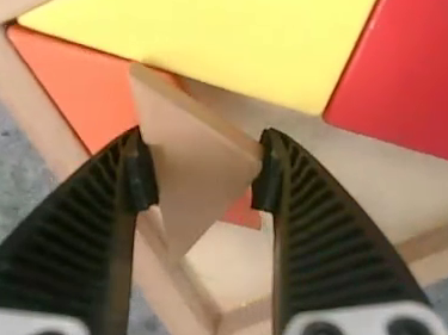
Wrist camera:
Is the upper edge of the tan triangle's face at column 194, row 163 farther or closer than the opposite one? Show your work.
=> Normal (right, down, forward): x=-0.12, y=0.58, z=-0.80
Result: Closer.
